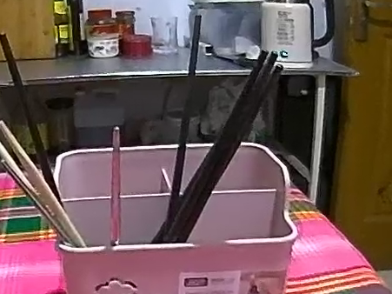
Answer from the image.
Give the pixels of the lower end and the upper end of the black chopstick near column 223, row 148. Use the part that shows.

column 170, row 244 and column 275, row 53

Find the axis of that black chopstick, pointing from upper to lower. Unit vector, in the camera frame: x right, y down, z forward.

[-0.44, 0.82, 0.36]

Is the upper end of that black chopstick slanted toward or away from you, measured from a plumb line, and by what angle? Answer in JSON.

{"direction": "toward", "degrees": 3}

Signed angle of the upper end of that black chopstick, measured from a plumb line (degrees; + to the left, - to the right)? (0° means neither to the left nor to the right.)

-26

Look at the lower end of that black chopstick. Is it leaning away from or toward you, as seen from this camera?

Away.

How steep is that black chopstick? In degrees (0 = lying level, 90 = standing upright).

64 deg.

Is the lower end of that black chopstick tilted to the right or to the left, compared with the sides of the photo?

Left.

